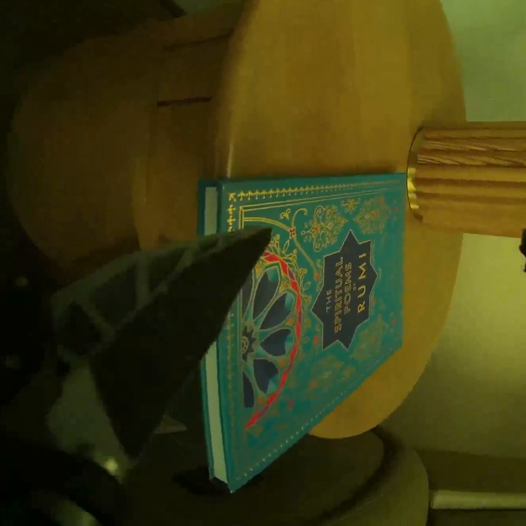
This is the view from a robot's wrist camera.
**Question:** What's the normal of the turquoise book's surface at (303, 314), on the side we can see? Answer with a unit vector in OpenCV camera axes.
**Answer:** x=0.72, y=0.17, z=-0.67

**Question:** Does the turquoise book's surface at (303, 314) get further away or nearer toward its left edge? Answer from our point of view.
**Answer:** Nearer

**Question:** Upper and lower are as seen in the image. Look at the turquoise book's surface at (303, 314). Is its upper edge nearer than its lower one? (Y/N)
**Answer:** Y

